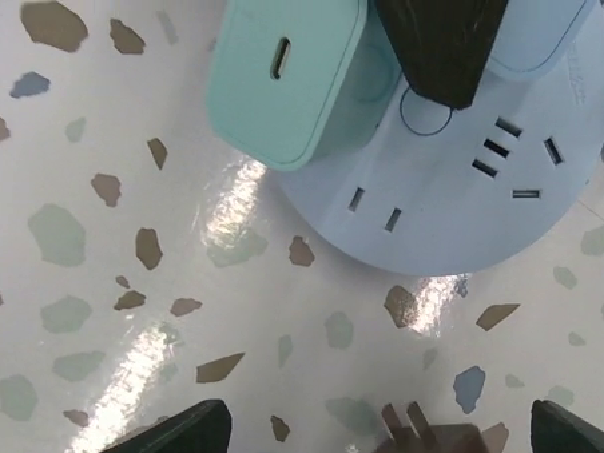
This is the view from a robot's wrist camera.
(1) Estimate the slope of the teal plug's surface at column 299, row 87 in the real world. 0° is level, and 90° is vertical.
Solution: 29 degrees
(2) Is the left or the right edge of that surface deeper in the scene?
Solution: Left
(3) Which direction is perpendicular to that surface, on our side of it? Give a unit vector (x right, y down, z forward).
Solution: x=-0.34, y=0.27, z=-0.90
